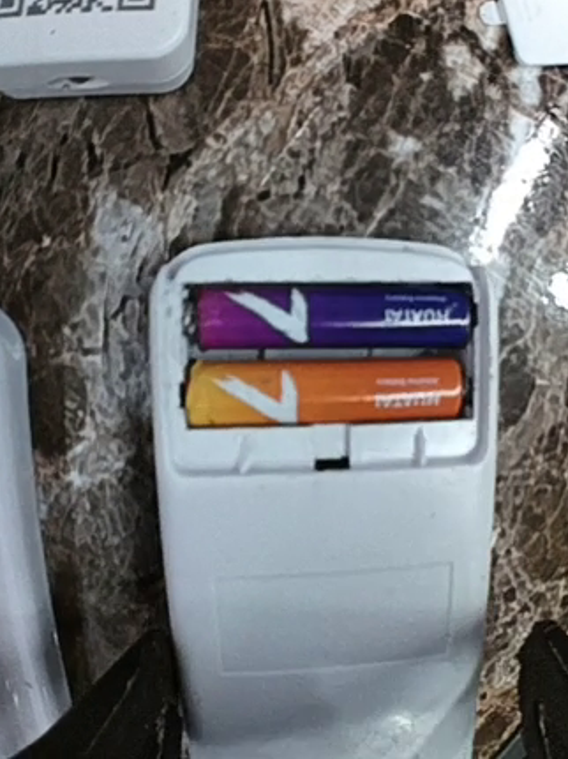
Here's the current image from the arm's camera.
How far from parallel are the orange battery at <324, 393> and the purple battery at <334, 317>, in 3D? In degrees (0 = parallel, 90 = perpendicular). 1 degree.
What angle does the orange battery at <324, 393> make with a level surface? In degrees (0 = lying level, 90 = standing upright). 0 degrees.
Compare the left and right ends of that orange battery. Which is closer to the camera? The left end.
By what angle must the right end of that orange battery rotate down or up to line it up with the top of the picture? Turn it 2 degrees down.
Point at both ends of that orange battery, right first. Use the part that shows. <463, 386> and <185, 398>
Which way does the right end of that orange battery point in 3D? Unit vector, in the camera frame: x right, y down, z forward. x=0.99, y=-0.04, z=0.09
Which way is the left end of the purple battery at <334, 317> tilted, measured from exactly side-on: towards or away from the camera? Towards the camera.
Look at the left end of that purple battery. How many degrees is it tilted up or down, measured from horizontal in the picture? 1 degree down.
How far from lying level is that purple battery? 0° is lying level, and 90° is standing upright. 0 degrees.
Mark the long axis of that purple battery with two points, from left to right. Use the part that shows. <196, 321> and <471, 315>
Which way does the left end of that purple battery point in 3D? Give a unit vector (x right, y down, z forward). x=-1.00, y=0.04, z=-0.08
